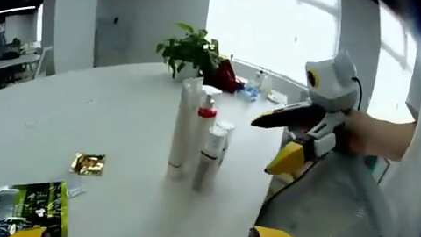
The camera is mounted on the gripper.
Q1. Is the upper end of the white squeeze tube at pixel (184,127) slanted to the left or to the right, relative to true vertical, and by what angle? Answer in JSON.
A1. {"direction": "none", "degrees": 0}

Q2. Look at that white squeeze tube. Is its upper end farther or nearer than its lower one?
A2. Nearer

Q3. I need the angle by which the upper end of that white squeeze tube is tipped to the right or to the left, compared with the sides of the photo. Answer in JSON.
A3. {"direction": "right", "degrees": 12}

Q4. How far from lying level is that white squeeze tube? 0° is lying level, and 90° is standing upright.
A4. 88 degrees

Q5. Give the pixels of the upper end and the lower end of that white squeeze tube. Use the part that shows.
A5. (194,76) and (172,179)

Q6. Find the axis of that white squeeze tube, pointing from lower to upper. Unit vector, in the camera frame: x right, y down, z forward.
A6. (0.25, -0.90, -0.34)

